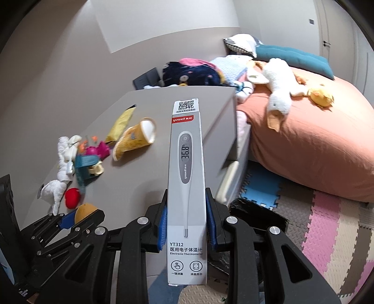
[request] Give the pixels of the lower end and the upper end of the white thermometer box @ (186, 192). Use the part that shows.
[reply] (187, 285) and (186, 98)
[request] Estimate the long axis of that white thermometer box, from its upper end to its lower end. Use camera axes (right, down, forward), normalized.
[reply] [0.01, 0.87, -0.49]
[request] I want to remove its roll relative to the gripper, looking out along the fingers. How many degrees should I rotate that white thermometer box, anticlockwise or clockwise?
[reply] turn it clockwise by 1°
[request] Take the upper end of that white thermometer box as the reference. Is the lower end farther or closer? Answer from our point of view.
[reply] closer
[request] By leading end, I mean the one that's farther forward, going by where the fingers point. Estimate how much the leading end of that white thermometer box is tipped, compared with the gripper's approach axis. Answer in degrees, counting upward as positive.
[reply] 48
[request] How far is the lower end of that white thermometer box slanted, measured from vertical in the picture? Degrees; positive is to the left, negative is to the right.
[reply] 0
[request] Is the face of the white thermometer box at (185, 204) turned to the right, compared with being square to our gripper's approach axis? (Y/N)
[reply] N
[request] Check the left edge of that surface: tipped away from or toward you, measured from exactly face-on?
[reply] away
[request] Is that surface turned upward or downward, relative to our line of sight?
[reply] up
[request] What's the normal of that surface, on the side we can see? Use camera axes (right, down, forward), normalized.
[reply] [-0.15, -0.49, -0.86]
